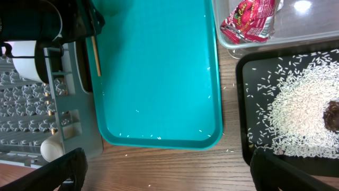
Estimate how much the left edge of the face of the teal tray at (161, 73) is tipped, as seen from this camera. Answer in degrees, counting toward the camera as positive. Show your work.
Normal (right, down, forward): (-0.39, 0.12, -0.91)
Result: -25
